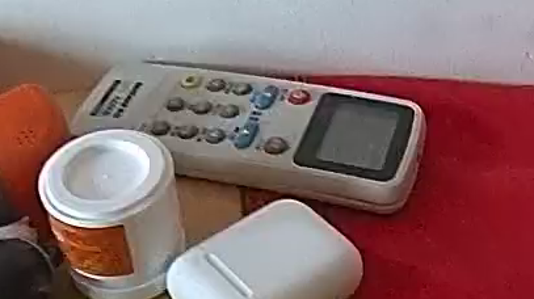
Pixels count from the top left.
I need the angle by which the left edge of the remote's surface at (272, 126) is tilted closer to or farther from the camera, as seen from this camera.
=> Farther from the camera by 4°.
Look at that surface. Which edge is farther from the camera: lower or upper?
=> The upper edge.
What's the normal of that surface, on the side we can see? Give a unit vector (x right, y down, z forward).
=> [-0.05, -0.75, -0.66]
